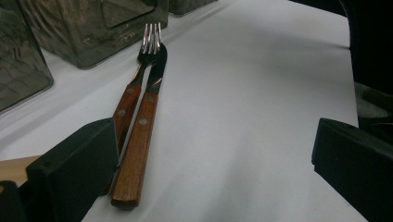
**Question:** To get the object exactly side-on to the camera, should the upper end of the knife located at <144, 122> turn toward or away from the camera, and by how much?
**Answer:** turn it 52 deg toward the camera

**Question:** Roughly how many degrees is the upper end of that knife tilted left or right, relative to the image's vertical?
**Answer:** 14 deg right

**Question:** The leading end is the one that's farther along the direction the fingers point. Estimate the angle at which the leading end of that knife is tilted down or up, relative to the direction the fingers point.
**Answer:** 25 deg up

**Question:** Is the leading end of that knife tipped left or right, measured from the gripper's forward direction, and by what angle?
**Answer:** 0 deg

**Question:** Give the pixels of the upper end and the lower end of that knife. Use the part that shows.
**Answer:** <164, 44> and <122, 208>

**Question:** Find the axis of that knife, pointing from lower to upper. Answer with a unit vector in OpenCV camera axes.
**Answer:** (-0.01, -0.67, 0.74)

